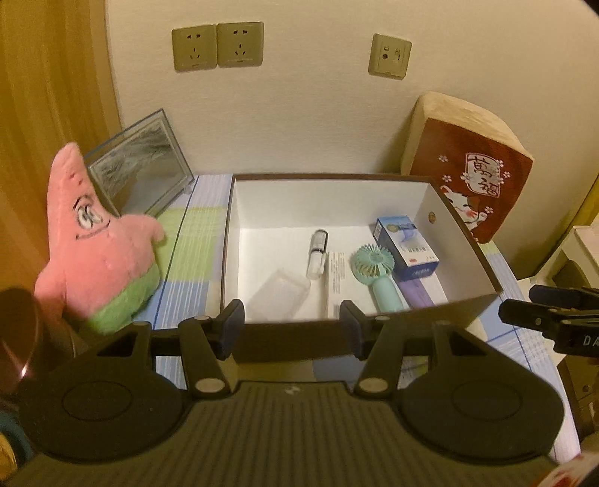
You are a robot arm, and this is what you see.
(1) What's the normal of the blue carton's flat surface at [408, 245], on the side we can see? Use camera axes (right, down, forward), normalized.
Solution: x=0.06, y=-0.73, z=-0.69
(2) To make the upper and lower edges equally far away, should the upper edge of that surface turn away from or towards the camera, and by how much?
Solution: Turn it 50° towards the camera.
